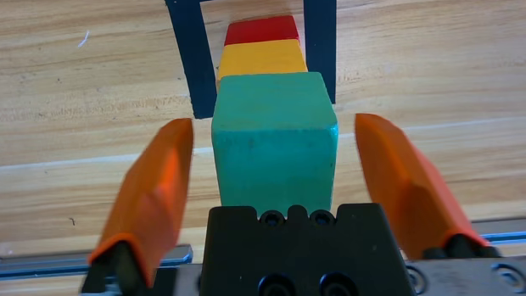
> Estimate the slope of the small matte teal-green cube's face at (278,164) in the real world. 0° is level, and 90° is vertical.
4 degrees.
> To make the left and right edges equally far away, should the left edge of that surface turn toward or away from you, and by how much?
Turn it 5 degrees away from me.
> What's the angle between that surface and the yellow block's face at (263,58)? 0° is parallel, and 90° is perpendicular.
85 degrees.
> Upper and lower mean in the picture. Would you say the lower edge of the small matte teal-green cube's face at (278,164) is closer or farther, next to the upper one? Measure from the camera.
Farther.
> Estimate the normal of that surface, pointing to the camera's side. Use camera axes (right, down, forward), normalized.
x=0.03, y=0.56, z=-0.83
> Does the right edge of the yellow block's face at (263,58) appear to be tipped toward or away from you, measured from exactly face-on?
Toward.
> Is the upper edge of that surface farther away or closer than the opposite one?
Farther away.
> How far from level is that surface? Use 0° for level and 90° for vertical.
90 degrees.
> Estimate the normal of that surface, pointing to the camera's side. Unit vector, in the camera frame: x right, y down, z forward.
x=-0.08, y=-0.78, z=-0.62
